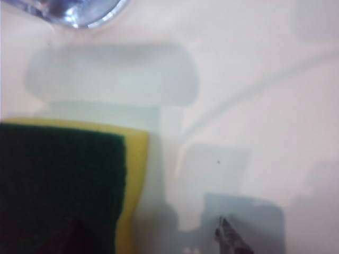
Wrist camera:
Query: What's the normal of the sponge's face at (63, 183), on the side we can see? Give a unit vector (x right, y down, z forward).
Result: [-0.23, 0.12, -0.96]
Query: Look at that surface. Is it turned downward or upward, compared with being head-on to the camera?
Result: down
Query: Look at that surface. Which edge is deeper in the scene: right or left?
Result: left
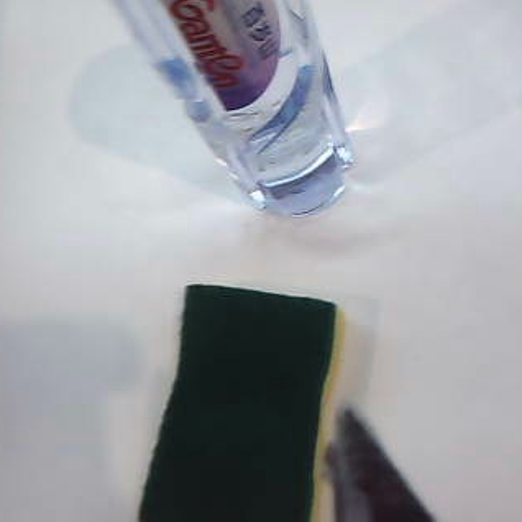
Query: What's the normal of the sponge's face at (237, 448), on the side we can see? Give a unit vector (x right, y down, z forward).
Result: [-0.16, -0.31, -0.94]
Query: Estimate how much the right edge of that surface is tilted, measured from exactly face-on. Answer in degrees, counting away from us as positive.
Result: -11
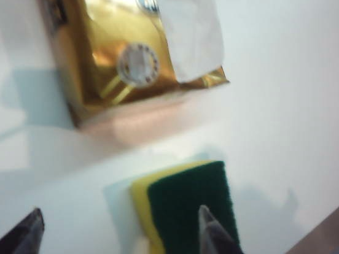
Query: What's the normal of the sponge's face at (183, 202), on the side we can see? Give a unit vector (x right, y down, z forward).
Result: [0.57, -0.08, -0.81]
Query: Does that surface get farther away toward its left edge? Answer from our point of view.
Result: no
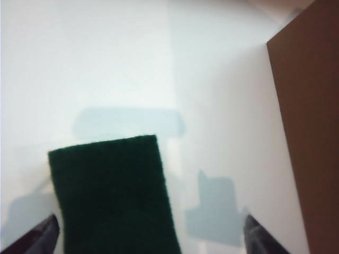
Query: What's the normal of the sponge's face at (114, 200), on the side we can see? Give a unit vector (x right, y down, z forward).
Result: [0.38, -0.25, -0.89]
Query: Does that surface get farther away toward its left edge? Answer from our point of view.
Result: no
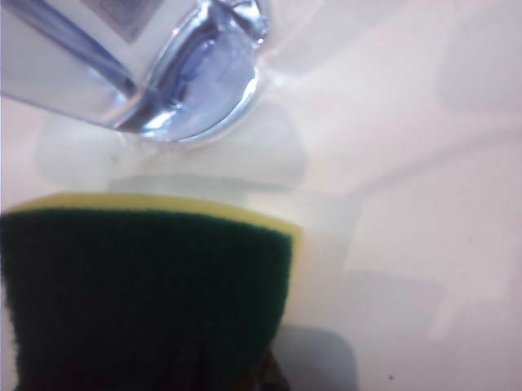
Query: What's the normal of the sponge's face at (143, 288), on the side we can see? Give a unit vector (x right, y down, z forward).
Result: [-0.22, -0.02, -0.98]
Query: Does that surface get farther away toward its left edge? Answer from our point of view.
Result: yes
